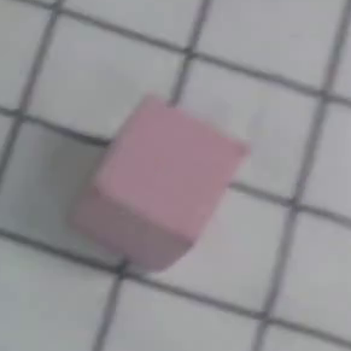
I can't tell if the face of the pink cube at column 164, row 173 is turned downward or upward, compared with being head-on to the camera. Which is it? up
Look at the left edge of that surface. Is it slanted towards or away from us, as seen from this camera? towards
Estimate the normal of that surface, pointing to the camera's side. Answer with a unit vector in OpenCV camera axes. x=0.29, y=-0.32, z=-0.90
